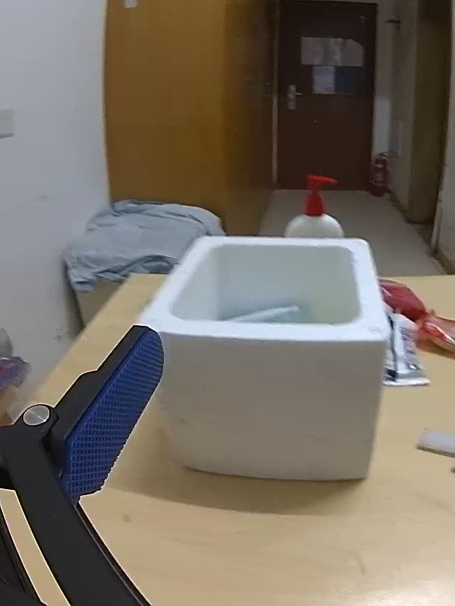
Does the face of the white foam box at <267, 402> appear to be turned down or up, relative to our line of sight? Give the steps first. Normal (right, down, forward): (-0.21, 0.50, -0.84)
Result: down
